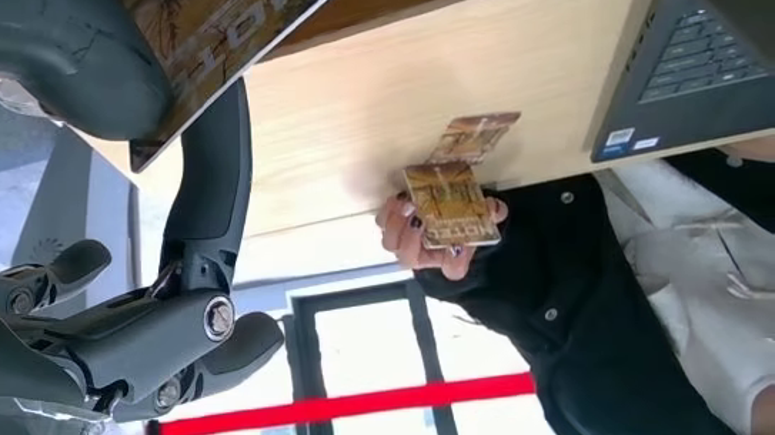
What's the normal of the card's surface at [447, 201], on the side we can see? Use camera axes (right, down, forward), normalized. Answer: [0.18, -0.48, -0.86]
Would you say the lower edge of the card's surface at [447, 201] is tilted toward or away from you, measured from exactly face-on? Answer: Toward.
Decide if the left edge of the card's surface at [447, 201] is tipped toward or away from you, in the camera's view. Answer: Toward.
